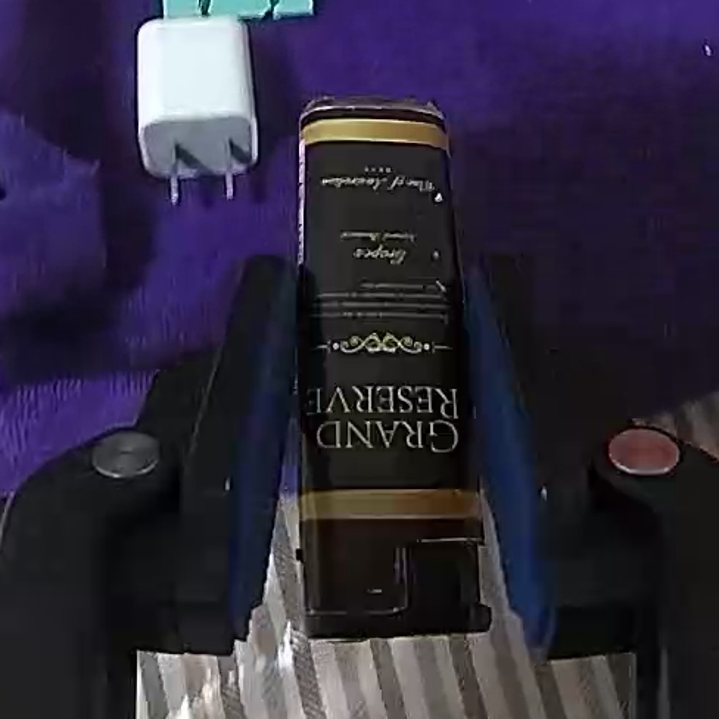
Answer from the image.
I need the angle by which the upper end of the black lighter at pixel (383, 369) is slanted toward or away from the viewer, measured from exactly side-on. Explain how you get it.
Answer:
Ends: upper (372, 97); lower (395, 639)
Axis, lower to upper (right, down, forward): x=-0.03, y=-0.93, z=0.36
Result: away by 22 degrees
